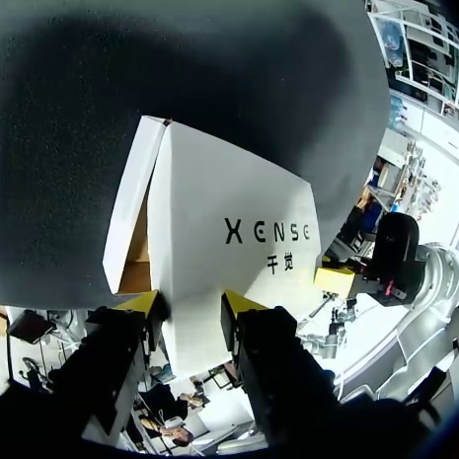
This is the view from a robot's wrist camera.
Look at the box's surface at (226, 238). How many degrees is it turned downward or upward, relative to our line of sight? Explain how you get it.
Normal (right, down, forward): [0.71, 0.01, -0.70]
Result: 3 deg downward
